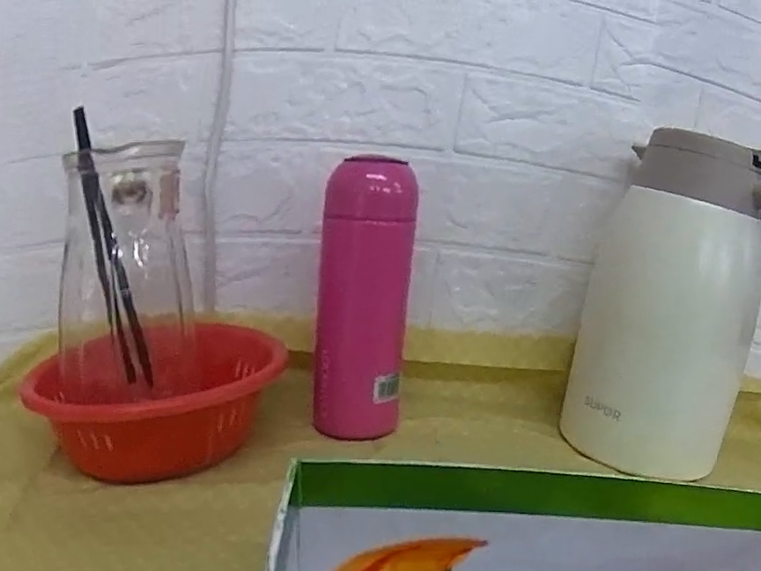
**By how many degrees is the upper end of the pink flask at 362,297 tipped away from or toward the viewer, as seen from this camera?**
toward the viewer by 10°

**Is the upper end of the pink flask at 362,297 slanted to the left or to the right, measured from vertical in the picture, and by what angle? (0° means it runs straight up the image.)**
to the right by 3°

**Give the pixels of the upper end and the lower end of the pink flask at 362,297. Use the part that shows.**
371,154 and 357,440

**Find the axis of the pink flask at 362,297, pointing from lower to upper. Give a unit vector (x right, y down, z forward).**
(0.04, -0.99, -0.14)

